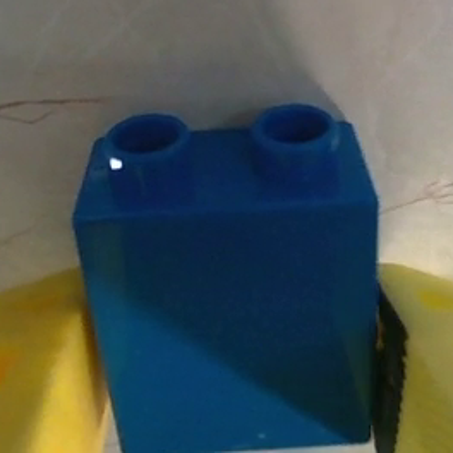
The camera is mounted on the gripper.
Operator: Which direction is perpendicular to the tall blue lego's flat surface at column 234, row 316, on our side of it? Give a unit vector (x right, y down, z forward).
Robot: (0.05, 0.63, -0.78)
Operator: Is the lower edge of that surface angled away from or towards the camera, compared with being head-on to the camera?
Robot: Away
